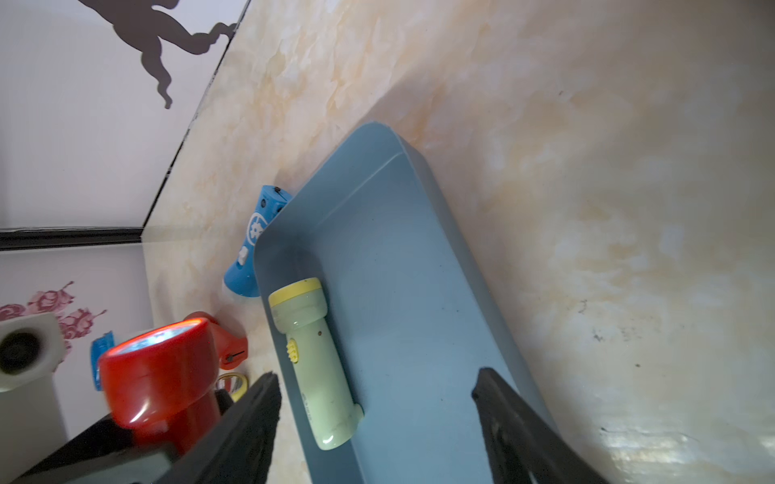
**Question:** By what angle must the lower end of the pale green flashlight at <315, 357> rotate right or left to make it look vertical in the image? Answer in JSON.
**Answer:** {"turn": "left", "degrees": 18}

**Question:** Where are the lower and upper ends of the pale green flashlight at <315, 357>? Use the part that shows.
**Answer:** <343, 444> and <291, 283>

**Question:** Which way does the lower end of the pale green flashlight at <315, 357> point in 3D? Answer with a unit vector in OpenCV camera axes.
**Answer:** [0.39, 0.91, -0.14]

